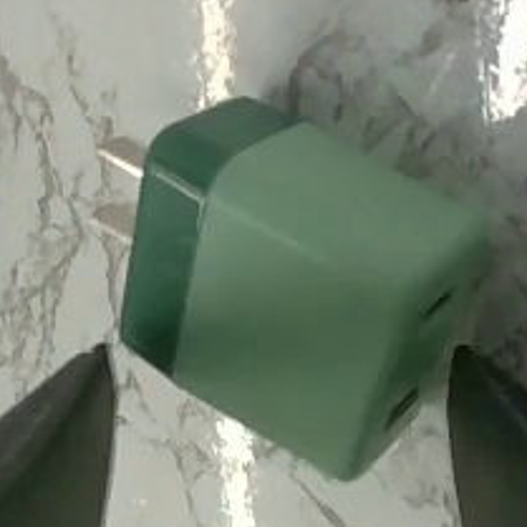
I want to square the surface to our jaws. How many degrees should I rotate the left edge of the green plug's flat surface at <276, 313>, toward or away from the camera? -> Turn it 30° toward the camera.
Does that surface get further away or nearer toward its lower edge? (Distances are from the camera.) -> Further away.
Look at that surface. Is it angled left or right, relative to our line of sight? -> Left.
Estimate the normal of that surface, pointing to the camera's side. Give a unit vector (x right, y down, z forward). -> x=-0.52, y=0.37, z=-0.77
